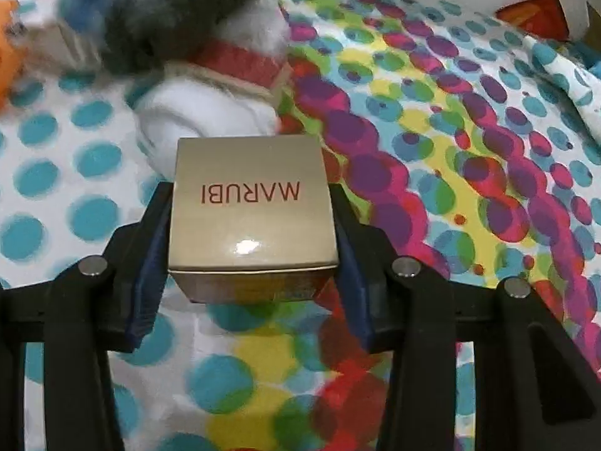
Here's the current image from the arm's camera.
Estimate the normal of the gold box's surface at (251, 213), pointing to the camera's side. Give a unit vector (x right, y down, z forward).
x=0.10, y=-0.37, z=-0.93
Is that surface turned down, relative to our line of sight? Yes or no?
no
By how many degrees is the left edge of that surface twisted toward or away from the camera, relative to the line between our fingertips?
away from the camera by 1°
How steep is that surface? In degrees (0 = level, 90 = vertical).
9°
